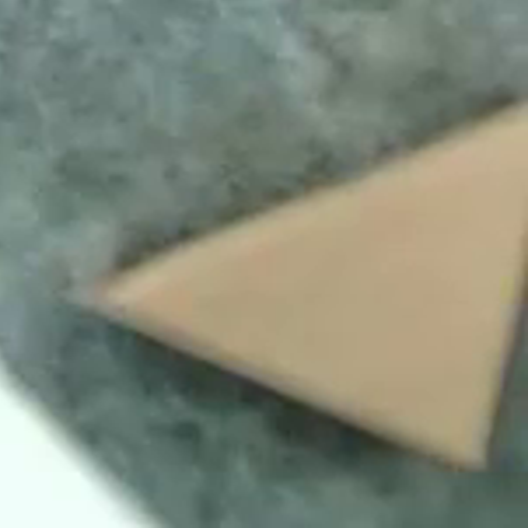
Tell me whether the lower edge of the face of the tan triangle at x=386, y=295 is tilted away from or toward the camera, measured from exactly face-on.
Away from the camera.

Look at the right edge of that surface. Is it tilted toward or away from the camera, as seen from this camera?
Away from the camera.

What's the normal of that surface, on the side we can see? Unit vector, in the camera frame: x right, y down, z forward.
(0.40, 0.14, -0.91)

